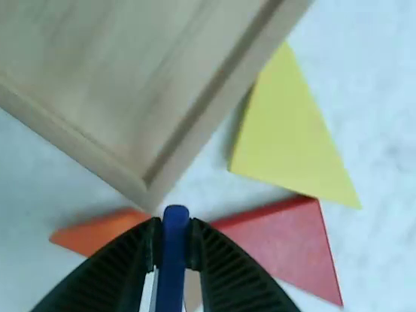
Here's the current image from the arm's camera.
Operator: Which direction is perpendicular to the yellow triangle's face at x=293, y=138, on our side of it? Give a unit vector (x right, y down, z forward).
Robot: x=0.05, y=0.28, z=-0.96
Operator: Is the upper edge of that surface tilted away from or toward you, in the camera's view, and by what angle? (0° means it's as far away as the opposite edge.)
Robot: toward me by 14°
